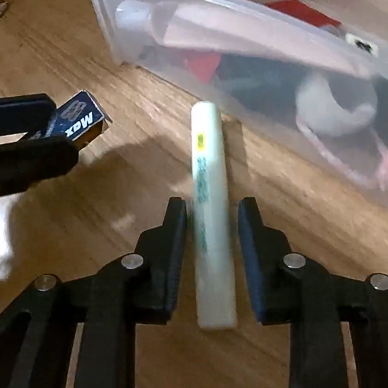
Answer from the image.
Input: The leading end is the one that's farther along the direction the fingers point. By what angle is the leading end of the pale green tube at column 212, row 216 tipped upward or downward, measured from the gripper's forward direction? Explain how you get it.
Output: Ends: upper column 207, row 101; lower column 217, row 330
Axis, lower to upper (right, down, forward): x=-0.01, y=-0.93, z=0.36
Fingers: x=0.05, y=-0.44, z=0.90
Result: 43° up
